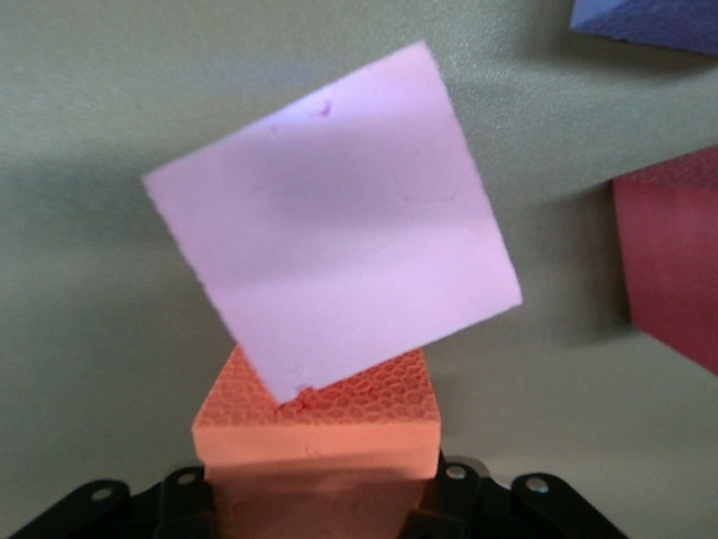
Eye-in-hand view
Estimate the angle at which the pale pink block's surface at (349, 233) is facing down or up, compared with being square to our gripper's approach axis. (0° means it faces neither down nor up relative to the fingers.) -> 11° down
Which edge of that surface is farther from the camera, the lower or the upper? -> the lower edge
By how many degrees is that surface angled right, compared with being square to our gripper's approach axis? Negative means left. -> 2
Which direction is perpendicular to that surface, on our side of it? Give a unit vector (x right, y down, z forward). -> [0.04, 0.30, -0.95]
